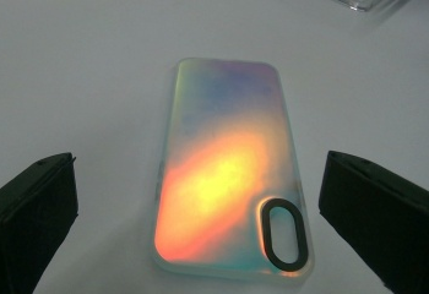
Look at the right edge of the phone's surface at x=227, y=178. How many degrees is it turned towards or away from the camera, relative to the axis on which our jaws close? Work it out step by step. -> Normal (right, down, forward): x=0.16, y=-0.59, z=-0.79
Line between the fingertips: x=0.99, y=0.00, z=0.17
Result: away by 1 degree
